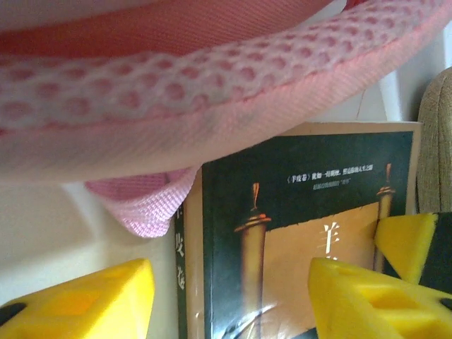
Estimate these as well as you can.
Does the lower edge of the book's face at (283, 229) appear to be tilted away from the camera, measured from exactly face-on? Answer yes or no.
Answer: Yes
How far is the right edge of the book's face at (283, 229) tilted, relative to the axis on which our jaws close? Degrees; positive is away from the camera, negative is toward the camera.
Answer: 30
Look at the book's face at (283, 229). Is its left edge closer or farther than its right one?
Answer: Closer
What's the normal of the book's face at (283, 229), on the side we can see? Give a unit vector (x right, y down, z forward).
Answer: [0.49, 0.14, -0.86]
